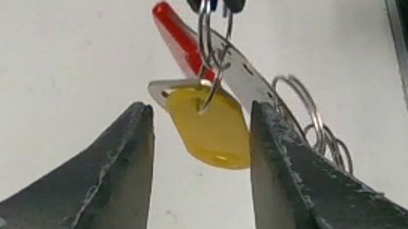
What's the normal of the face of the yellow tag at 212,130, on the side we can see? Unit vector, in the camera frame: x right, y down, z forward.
(-0.16, 0.73, -0.66)
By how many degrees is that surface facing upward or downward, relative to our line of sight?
Downward by 50 degrees
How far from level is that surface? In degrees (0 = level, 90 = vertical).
73 degrees
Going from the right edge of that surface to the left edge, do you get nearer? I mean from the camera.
No
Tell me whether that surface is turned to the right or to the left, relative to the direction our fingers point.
To the left
